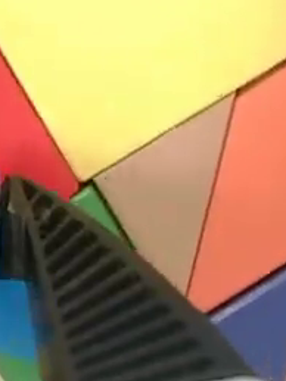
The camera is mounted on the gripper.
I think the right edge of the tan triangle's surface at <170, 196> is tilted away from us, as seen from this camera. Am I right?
Yes.
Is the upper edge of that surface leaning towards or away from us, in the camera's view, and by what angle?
Towards by 11°.
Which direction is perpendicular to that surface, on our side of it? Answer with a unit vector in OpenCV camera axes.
x=0.20, y=0.17, z=-0.96
